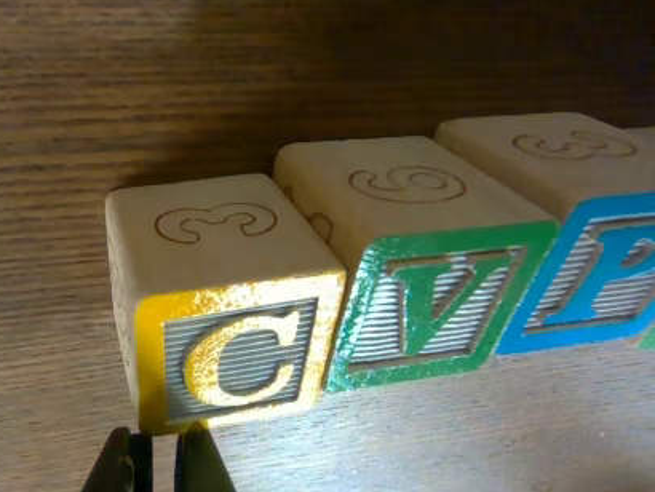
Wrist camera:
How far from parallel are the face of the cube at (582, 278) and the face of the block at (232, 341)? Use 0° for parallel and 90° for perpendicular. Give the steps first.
Normal (right, down, forward): (0.44, 0.52, -0.73)
Other normal: (0.40, 0.53, -0.75)
Result: 2°
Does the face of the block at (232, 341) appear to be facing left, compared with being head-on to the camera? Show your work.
Normal (right, down, forward): (0.40, 0.53, -0.75)
Result: no
